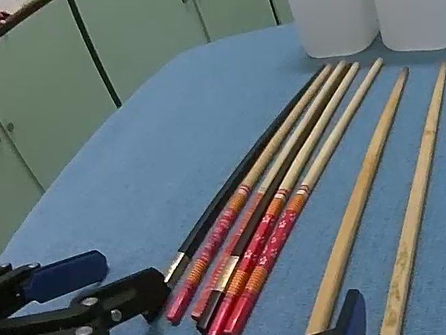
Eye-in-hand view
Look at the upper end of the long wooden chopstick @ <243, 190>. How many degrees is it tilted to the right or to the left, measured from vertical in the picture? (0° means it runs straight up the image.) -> Right by 32 degrees.
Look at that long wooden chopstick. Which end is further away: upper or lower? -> Upper.
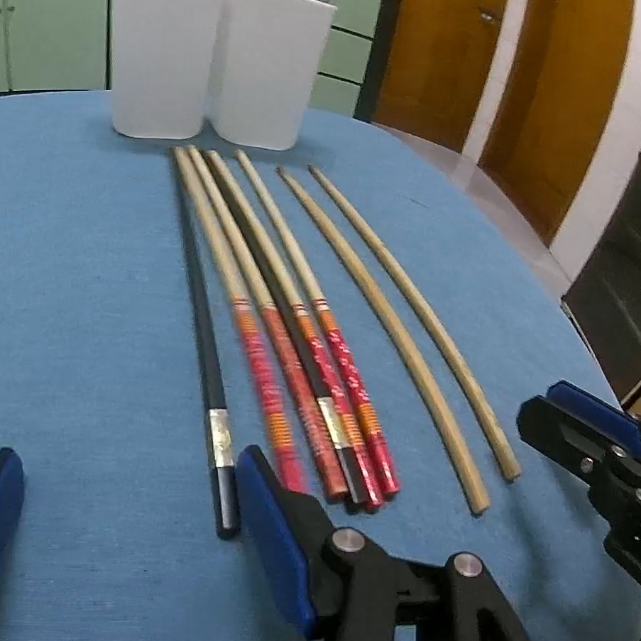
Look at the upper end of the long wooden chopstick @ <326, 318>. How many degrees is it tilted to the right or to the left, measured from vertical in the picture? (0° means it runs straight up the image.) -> Left by 24 degrees.
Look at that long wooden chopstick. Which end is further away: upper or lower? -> Upper.
